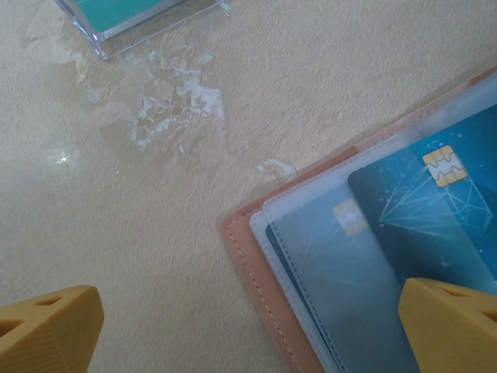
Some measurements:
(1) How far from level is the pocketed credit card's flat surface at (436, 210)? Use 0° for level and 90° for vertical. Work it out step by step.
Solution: Normal (right, down, forward): (-0.24, -0.08, -0.97)
Up: (-0.16, -0.14, -0.98)
Result: 6 degrees
